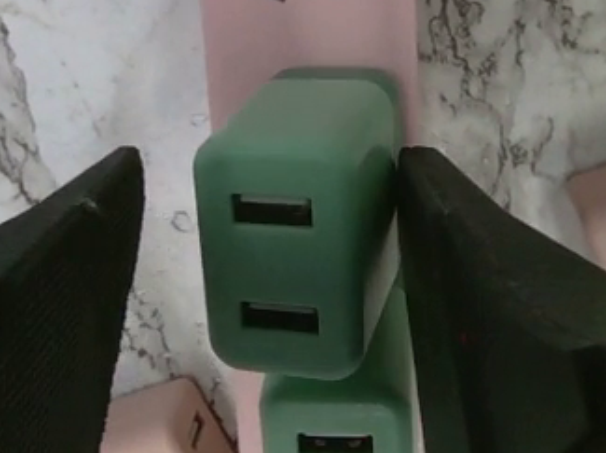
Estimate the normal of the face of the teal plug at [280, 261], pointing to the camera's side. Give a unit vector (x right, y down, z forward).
[-0.20, 0.42, -0.89]
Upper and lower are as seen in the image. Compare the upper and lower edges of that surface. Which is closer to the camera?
Upper.
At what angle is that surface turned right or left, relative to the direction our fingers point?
14° left.
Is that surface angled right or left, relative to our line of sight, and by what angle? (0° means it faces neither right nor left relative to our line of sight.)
14° left.
